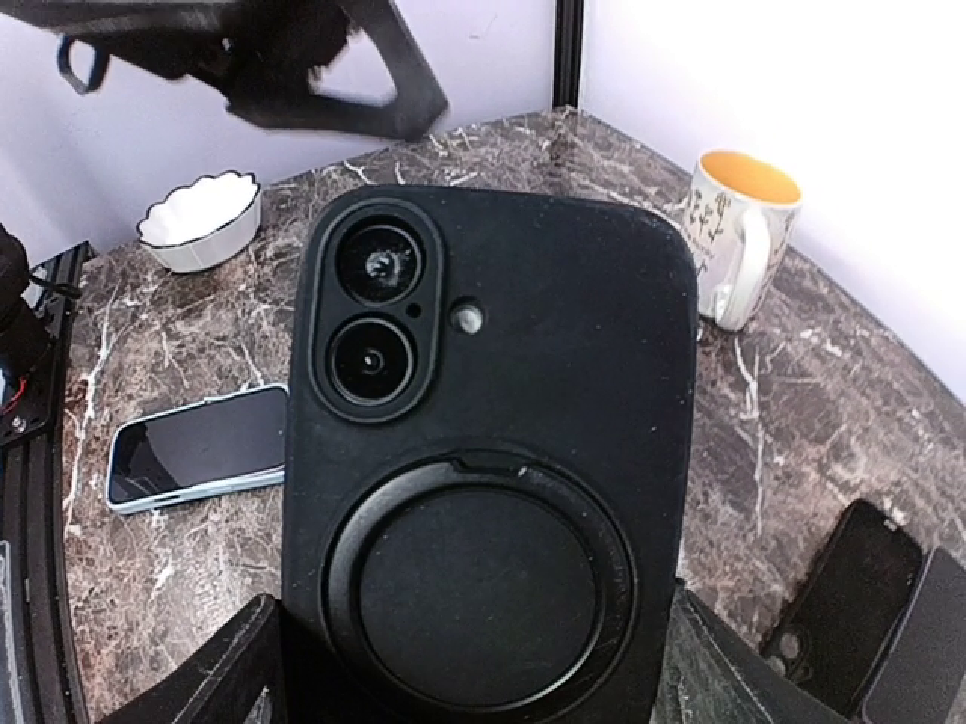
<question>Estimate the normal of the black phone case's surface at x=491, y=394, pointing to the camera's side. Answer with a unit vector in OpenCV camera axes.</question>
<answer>(0.01, -0.13, -0.99)</answer>
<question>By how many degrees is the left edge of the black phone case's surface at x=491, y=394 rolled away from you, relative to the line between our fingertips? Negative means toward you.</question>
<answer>1</answer>
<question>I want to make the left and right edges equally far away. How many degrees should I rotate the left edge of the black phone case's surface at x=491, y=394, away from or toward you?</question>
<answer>Turn it 1° away from me.</answer>
